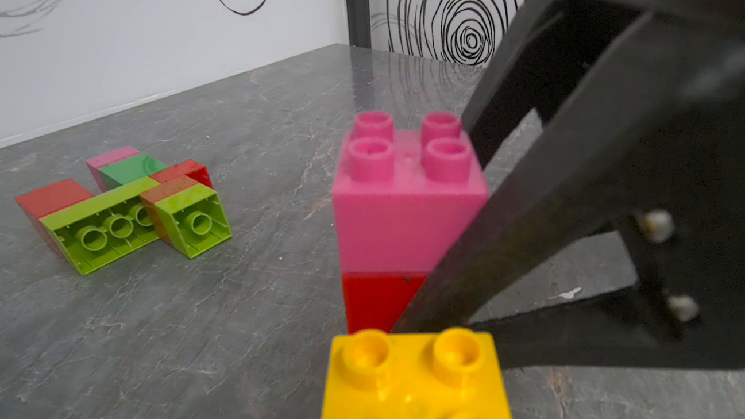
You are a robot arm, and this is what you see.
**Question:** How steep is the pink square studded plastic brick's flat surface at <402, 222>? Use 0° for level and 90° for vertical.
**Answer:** 86 degrees

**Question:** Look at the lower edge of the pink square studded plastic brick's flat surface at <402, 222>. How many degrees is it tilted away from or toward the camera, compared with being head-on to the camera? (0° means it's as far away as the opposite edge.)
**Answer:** away by 29 degrees

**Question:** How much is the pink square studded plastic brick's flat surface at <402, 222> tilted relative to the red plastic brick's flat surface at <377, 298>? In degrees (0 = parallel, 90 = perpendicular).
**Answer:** 4 degrees

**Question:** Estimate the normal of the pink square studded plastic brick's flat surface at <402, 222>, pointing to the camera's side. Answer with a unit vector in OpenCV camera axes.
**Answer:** [-0.05, 0.45, -0.89]

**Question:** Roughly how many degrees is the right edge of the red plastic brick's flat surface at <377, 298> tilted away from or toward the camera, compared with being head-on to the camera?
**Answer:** away by 1 degree

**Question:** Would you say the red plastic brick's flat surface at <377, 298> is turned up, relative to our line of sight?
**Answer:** no

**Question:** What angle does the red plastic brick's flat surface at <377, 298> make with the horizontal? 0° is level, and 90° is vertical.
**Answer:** 89 degrees

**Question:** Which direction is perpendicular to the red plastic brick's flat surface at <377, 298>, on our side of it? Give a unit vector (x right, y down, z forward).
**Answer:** [-0.01, 0.49, -0.87]

